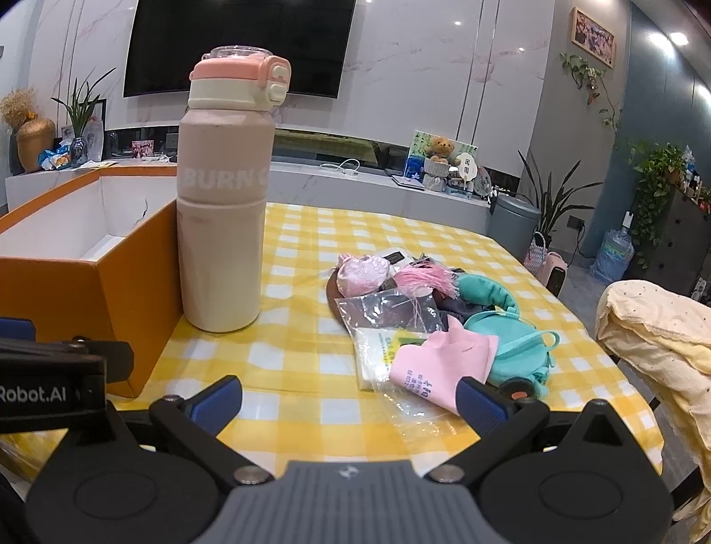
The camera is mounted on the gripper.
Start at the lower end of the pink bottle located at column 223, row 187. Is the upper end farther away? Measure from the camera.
No
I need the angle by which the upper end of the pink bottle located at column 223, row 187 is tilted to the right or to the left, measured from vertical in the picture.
Right by 4°
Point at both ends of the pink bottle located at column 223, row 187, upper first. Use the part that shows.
column 242, row 46 and column 220, row 332
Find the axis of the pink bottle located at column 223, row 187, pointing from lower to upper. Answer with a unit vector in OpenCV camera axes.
x=0.20, y=-0.88, z=-0.44
